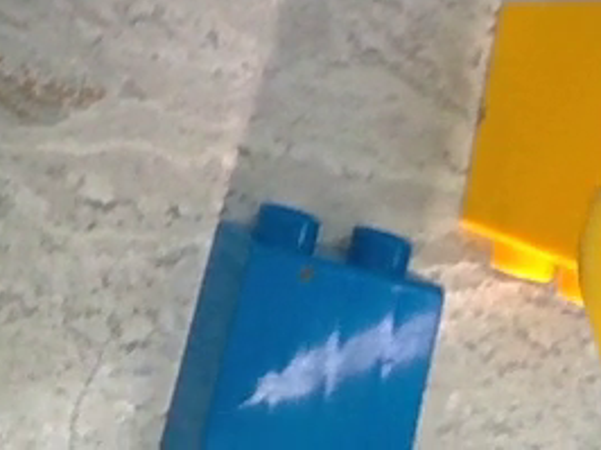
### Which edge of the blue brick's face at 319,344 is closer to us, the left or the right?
left

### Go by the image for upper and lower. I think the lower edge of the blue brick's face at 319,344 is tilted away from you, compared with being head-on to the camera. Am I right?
yes

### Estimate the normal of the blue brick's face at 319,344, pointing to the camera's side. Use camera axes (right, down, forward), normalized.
(0.38, 0.20, -0.90)

